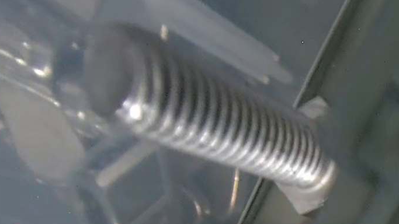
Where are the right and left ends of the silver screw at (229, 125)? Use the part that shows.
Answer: (335, 173) and (84, 59)
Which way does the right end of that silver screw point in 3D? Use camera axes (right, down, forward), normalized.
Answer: (0.81, 0.29, 0.51)
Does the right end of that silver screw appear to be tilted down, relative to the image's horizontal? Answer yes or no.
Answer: Yes.
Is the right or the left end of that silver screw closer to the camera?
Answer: Left.
